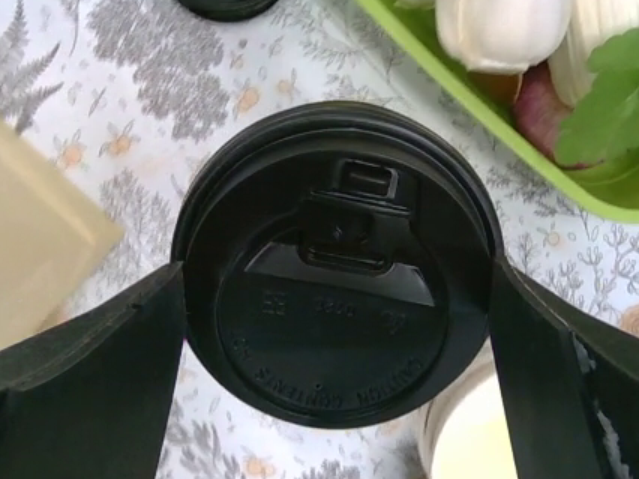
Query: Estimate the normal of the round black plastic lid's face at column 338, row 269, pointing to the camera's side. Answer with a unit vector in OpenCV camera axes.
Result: x=-0.01, y=0.39, z=-0.92
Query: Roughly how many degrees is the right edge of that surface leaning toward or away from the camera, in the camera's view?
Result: 1° away from the camera.
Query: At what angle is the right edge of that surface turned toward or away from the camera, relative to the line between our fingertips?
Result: 2° away from the camera.
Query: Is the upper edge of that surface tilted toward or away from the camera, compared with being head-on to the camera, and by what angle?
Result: 26° toward the camera.
